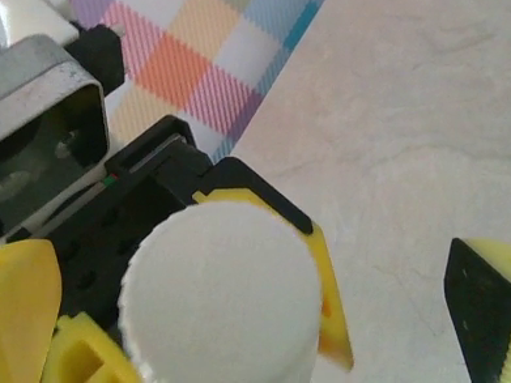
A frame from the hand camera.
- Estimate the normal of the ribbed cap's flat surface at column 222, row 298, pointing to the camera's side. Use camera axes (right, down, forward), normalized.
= x=0.00, y=-0.45, z=-0.89
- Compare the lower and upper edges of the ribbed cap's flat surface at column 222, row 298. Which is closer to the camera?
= the lower edge
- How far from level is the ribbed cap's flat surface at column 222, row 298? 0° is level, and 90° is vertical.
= 49 degrees
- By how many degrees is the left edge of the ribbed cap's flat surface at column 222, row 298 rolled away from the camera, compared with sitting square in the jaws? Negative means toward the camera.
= 0
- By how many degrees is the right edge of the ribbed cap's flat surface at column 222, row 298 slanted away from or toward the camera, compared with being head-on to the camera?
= toward the camera by 3 degrees
